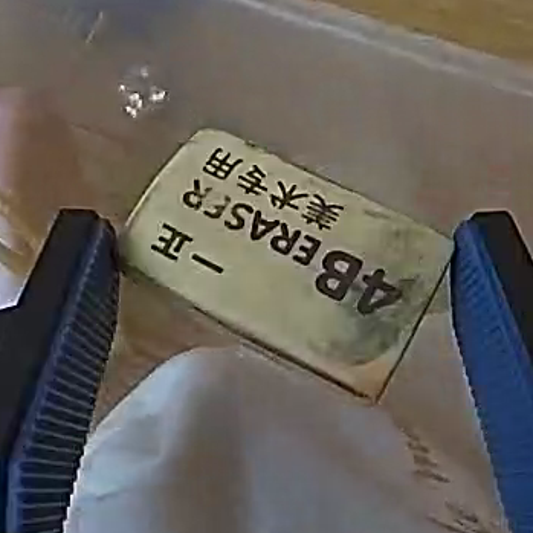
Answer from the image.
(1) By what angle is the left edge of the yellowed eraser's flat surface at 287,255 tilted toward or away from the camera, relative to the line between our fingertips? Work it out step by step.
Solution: Normal (right, down, forward): [-0.04, -0.27, -0.96]
Line between the fingertips: [1.00, 0.00, -0.01]
Result: away from the camera by 2 degrees
